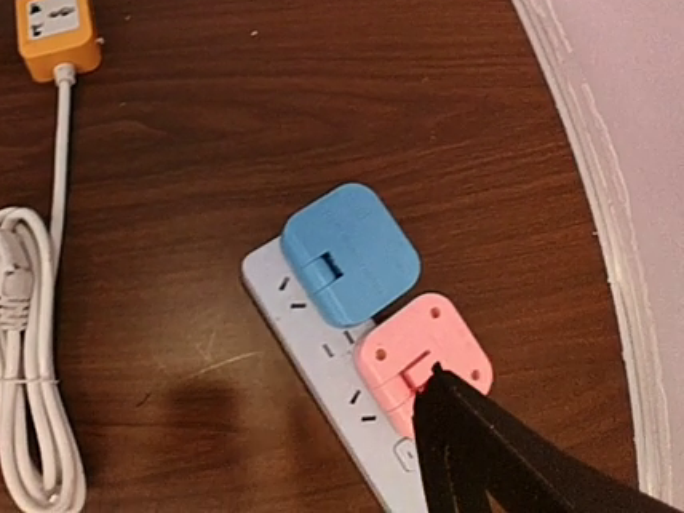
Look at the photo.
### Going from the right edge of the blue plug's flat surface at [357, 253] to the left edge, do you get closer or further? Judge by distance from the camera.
Closer

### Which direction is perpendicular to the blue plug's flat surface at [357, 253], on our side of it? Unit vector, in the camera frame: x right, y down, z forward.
(0.24, -0.24, -0.94)

